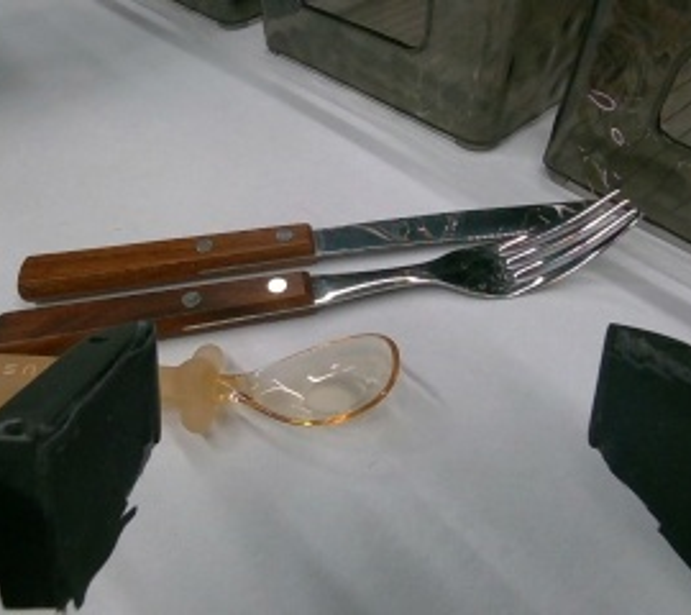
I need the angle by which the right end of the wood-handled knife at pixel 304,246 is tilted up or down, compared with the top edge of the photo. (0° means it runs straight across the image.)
7 degrees up
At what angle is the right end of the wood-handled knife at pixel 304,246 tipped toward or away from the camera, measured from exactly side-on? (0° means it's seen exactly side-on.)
7 degrees away
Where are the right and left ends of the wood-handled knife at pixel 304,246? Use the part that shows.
588,211 and 17,283
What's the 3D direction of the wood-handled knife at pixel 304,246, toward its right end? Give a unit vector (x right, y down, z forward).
x=0.98, y=-0.14, z=0.15
